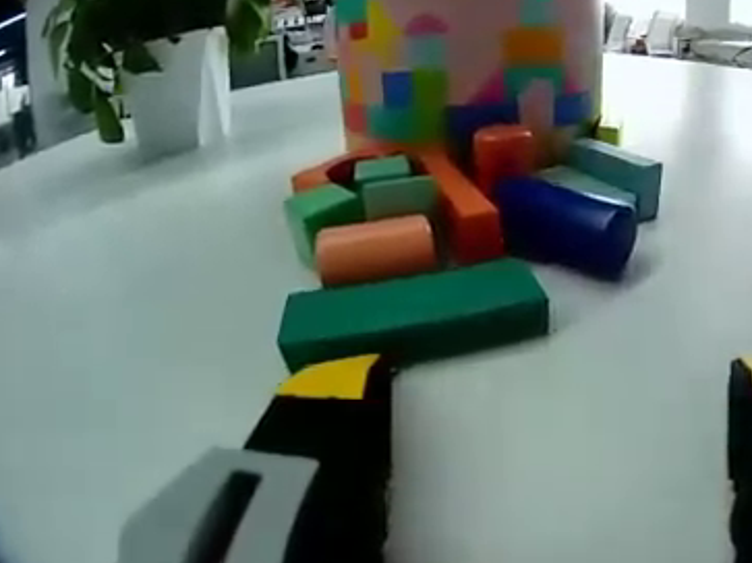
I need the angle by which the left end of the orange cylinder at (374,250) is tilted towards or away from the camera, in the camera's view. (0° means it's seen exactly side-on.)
2° away

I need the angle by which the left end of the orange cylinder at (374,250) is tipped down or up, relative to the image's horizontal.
10° down

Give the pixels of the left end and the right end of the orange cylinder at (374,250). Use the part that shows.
(315,260) and (433,240)

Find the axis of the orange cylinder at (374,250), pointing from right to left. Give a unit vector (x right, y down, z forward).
(-0.98, 0.19, 0.05)

